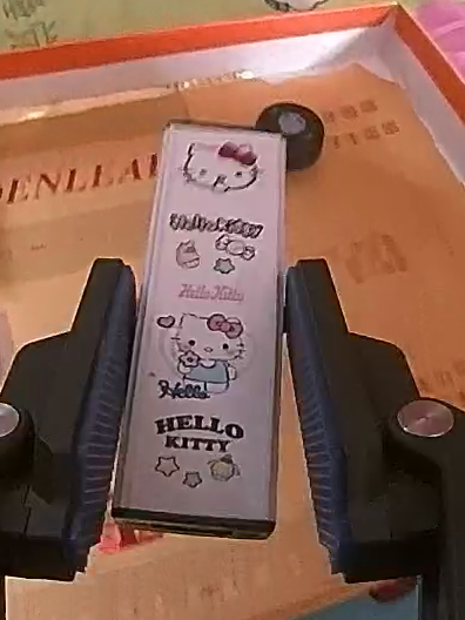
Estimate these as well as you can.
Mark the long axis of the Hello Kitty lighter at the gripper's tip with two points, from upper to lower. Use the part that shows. column 220, row 126 and column 194, row 535
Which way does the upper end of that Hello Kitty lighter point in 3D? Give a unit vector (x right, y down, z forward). [0.04, -0.93, 0.36]
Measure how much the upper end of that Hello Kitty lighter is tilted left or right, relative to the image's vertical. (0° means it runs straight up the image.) 4 degrees right
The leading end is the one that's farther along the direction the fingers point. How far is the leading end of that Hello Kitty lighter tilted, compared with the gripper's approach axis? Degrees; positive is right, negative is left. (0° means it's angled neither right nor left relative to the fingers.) 4
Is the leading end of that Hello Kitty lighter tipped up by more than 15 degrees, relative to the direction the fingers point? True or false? true
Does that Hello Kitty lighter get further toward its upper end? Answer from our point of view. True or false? true
